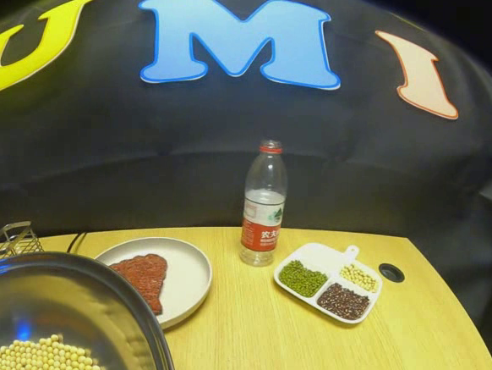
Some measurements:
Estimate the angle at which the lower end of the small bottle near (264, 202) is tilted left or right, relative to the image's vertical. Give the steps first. Ends: lower (255, 265); upper (271, 139)
Result: 7° left
